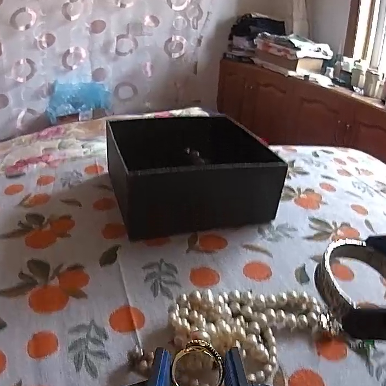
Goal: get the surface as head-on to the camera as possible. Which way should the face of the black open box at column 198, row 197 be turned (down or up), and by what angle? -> turn it 33 deg up
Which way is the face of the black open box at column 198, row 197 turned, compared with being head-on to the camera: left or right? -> right
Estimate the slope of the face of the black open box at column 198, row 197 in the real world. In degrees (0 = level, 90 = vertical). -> 89 deg
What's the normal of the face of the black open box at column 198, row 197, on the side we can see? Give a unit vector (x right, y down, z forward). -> [0.33, 0.50, -0.81]
